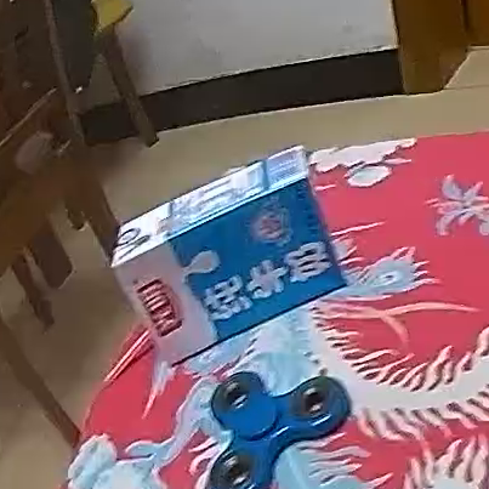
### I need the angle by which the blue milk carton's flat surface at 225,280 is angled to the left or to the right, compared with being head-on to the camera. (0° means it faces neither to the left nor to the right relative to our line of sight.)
3° right

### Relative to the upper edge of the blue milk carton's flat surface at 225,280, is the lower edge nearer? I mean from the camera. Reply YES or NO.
NO

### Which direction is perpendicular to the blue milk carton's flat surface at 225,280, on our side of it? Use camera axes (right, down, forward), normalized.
x=0.06, y=0.46, z=-0.88

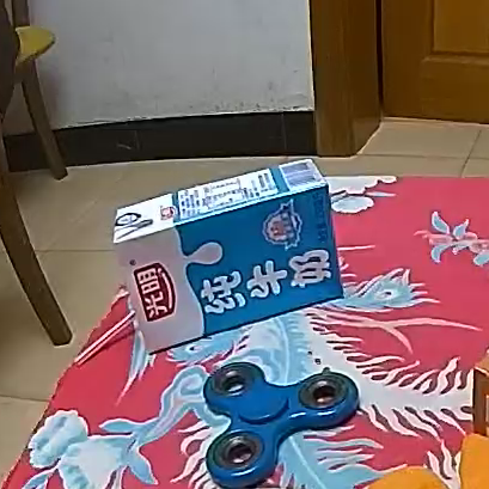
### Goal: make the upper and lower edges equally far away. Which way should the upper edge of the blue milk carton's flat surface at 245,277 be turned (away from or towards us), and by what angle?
turn it 28° away from us

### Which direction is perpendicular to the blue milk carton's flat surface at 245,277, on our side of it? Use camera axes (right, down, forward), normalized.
x=0.14, y=0.43, z=-0.89

